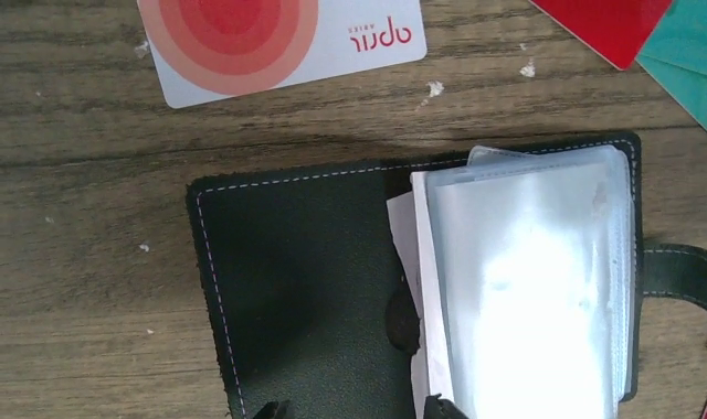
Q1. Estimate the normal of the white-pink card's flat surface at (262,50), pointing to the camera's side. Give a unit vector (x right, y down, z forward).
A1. [0.10, 0.07, -0.99]

